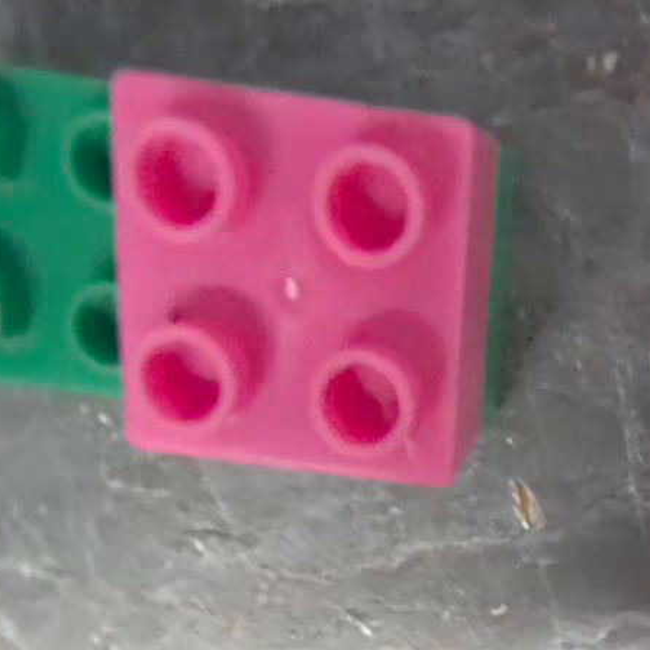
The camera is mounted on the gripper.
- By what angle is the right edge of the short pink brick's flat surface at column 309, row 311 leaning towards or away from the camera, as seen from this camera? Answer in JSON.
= {"direction": "towards", "degrees": 19}
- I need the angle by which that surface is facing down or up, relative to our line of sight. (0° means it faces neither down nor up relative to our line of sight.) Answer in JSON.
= {"direction": "down", "degrees": 6}
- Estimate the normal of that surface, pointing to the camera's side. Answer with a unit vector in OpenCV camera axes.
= (-0.30, 0.12, -0.95)
